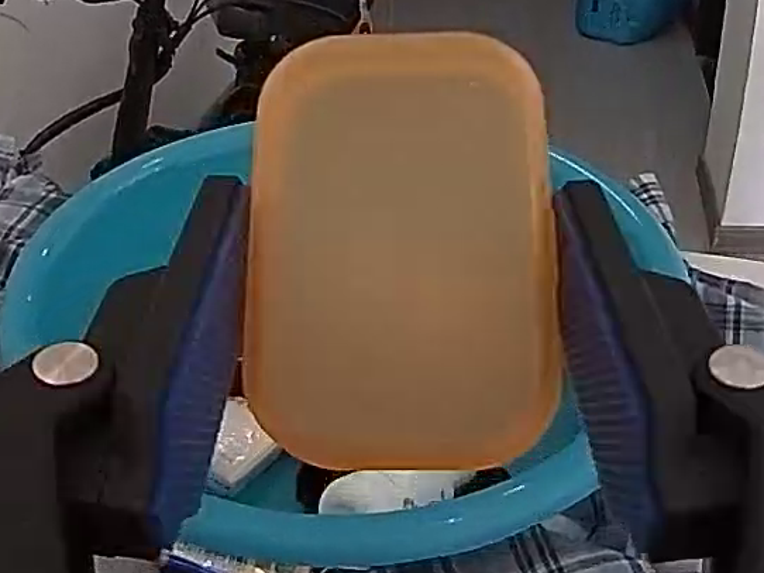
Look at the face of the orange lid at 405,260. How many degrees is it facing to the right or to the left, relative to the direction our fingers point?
5 degrees left.
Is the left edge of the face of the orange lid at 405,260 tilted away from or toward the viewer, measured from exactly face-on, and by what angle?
3 degrees away.
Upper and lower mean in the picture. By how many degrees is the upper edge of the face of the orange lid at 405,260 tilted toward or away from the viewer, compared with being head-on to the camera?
7 degrees away.
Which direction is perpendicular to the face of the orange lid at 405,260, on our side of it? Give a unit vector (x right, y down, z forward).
(-0.07, -0.10, -0.99)
